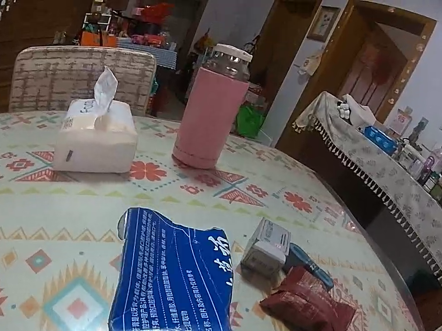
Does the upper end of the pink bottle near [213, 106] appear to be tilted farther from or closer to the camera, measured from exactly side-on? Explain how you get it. Ends: upper [237, 48]; lower [191, 166]
Axis, lower to upper (right, down, forward): (0.37, -0.86, -0.36)
Result: Closer
